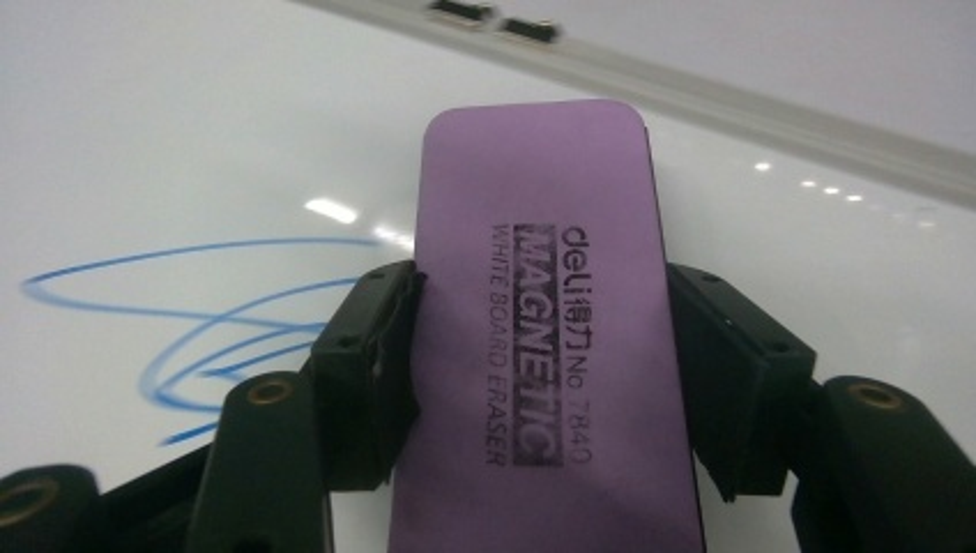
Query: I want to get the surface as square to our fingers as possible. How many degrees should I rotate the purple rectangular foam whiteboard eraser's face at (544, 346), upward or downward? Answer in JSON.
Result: {"turn": "down", "degrees": 38}
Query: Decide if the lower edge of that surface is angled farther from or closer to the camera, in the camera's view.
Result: closer
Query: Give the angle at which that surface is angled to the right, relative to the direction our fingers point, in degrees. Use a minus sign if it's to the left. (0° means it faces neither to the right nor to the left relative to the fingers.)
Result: -9
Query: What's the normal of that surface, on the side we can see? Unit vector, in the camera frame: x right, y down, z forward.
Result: [-0.11, -0.34, -0.94]
